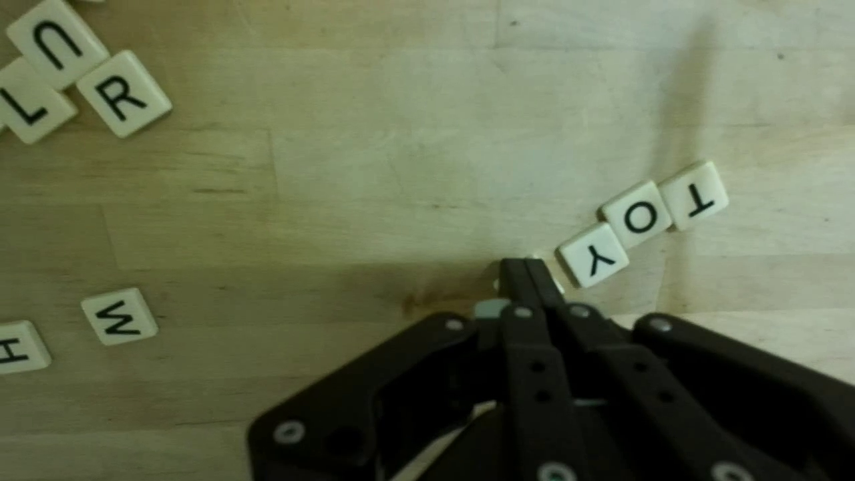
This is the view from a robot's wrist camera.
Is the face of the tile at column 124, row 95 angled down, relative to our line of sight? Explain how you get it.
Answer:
Normal (right, down, forward): (0.07, 0.37, -0.93)
Result: Yes
